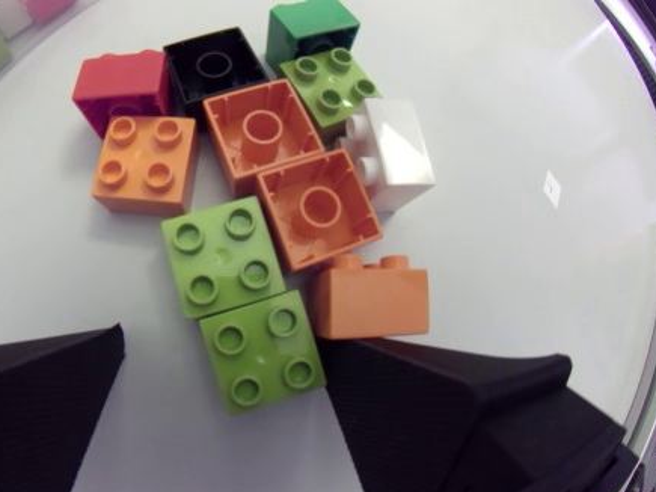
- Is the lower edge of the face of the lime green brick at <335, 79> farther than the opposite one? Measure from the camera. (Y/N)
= N
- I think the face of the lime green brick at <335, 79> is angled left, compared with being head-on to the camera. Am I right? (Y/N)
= N
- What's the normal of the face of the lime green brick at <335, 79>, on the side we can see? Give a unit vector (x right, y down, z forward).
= (0.27, -0.18, -0.95)
